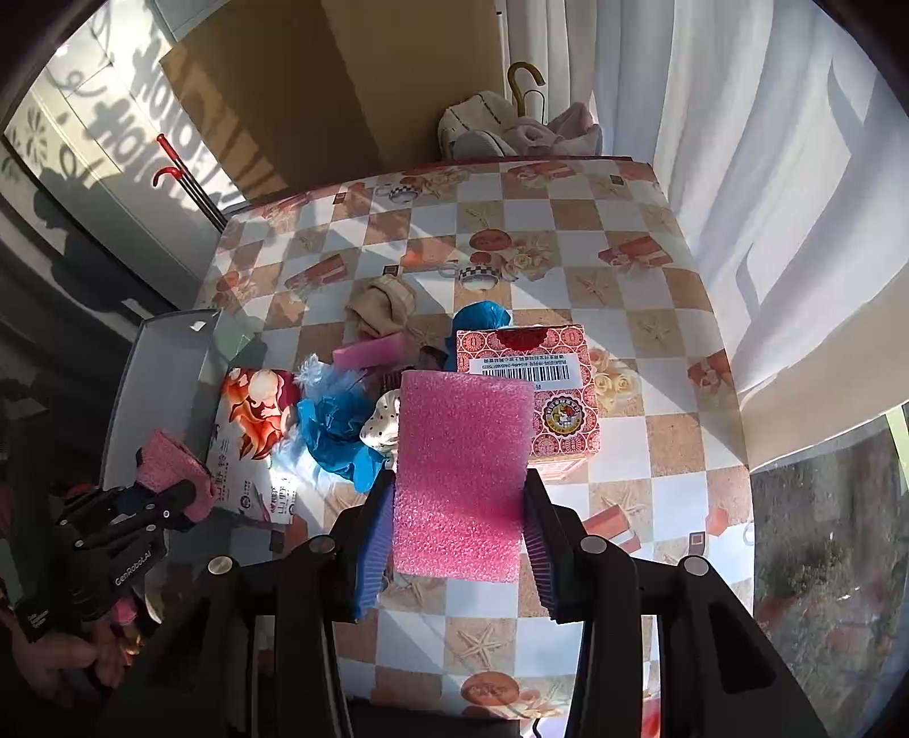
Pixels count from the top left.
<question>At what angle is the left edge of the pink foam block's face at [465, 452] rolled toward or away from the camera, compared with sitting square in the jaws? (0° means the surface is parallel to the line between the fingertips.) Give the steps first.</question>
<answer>Normal (right, down, forward): x=-0.09, y=-0.26, z=-0.96
Line between the fingertips: x=1.00, y=0.00, z=-0.01
Result: 5 degrees away</answer>
